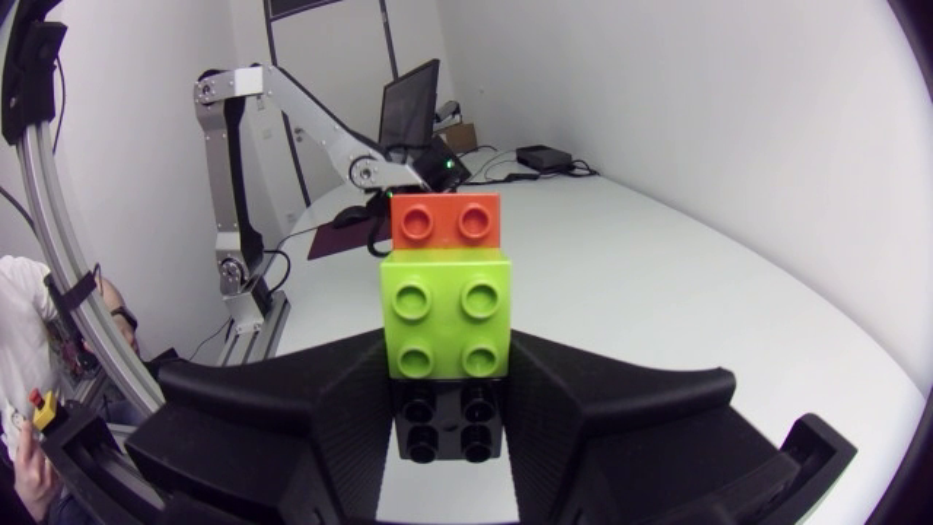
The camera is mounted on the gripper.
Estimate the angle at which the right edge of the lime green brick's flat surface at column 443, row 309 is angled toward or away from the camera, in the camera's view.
0°
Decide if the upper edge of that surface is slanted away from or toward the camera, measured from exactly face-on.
Toward
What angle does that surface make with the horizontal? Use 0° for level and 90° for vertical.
72°
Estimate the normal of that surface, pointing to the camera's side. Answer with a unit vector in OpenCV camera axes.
x=0.07, y=0.18, z=-0.98
